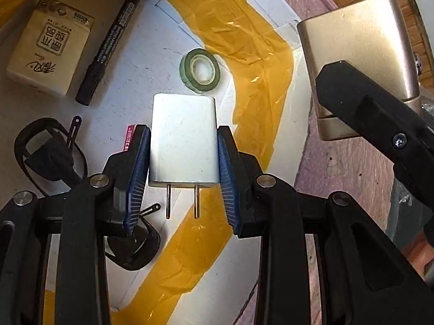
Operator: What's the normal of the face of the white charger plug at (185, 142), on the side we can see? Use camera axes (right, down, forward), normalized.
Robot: [0.19, -0.29, -0.94]
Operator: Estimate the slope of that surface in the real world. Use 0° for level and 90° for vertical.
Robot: 32 degrees
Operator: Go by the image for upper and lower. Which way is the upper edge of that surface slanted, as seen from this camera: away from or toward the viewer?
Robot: Away
